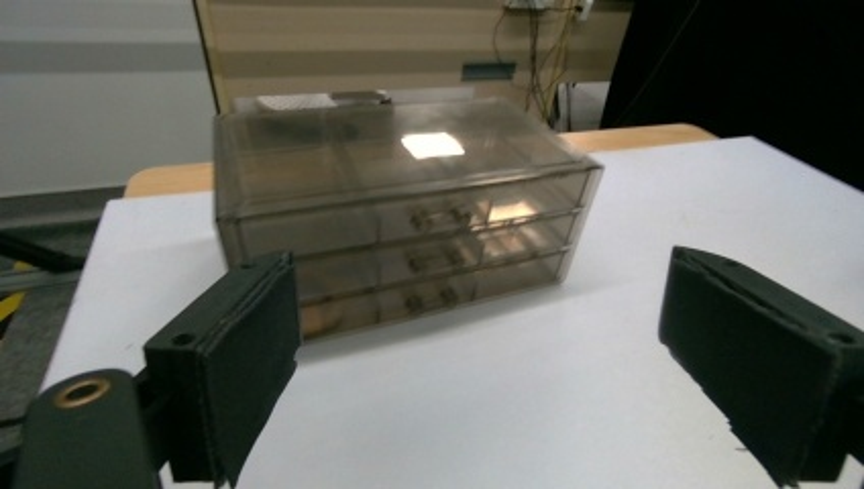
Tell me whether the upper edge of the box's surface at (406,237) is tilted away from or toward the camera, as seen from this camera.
toward
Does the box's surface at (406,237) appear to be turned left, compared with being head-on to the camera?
no
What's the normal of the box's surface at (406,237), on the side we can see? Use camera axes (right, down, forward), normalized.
x=0.39, y=0.58, z=-0.72
